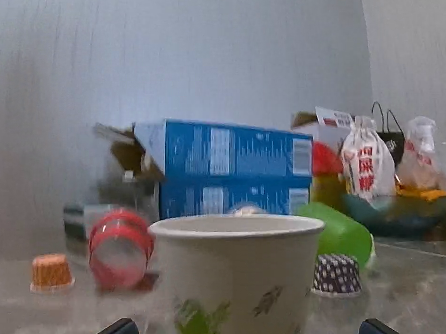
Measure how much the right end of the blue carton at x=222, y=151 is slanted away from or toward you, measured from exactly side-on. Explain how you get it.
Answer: Ends: right x=313, y=159; left x=132, y=147
Axis, left to right (right, down, forward): (0.89, 0.04, 0.45)
Result: away by 28 degrees
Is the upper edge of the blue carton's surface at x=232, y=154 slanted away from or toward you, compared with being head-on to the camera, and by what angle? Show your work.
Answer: Normal (right, down, forward): (0.45, -0.03, -0.89)
Result: away by 4 degrees
